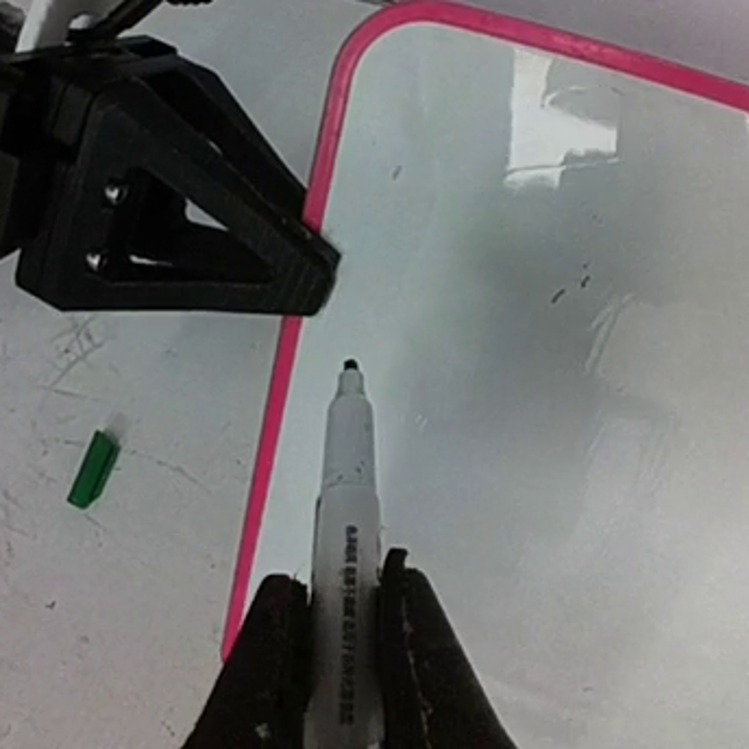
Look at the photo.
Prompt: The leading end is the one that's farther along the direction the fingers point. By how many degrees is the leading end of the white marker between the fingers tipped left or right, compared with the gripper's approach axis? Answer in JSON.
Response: {"direction": "right", "degrees": 2}

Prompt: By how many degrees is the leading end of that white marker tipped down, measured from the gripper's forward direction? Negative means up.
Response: 2

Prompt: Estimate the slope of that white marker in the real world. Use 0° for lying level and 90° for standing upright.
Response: 27 degrees.

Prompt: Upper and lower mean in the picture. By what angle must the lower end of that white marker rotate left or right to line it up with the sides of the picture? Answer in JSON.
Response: {"turn": "right", "degrees": 2}

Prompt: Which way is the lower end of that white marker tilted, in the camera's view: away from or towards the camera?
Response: Towards.

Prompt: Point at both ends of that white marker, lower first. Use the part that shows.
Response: [339, 748] and [352, 360]

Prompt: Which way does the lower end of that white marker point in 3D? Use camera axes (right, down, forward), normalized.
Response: x=0.01, y=0.58, z=-0.81

